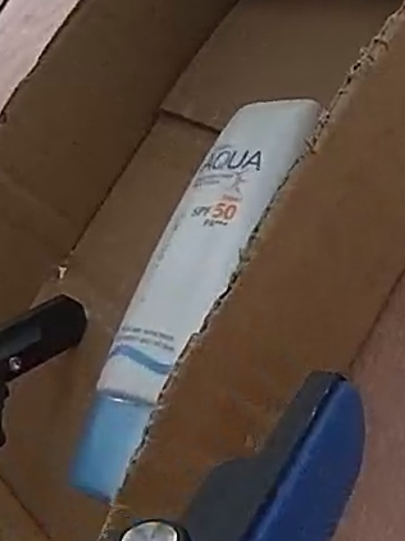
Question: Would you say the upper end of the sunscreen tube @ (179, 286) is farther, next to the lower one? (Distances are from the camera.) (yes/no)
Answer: yes

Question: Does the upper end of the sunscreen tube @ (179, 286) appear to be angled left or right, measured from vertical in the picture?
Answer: right

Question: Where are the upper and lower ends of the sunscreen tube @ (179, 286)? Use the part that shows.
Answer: (292, 87) and (83, 492)

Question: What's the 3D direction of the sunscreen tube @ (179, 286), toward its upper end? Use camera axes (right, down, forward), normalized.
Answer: [0.46, -0.84, 0.29]

